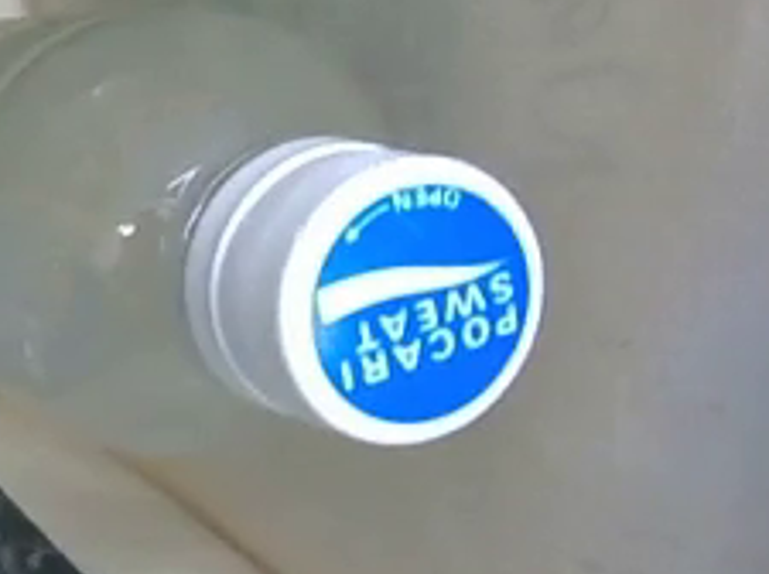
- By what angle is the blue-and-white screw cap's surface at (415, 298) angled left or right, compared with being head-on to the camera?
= 33 degrees right.
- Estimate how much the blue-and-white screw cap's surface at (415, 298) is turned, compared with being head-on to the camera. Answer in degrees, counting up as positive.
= -9
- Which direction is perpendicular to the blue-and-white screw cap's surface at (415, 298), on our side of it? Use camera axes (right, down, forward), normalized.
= [0.52, 0.13, -0.85]
